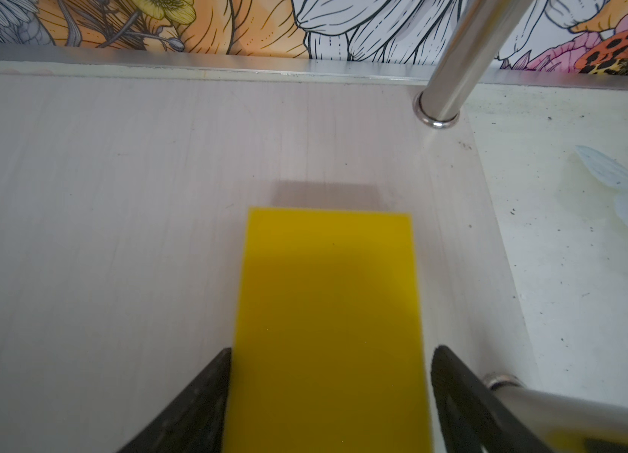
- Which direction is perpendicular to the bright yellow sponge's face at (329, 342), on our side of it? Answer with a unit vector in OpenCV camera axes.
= (-0.01, -0.33, -0.94)
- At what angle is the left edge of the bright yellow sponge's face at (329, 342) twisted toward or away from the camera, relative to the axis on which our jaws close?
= 4 deg toward
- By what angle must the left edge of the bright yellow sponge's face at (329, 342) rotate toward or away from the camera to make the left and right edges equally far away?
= turn it 3 deg away from the camera
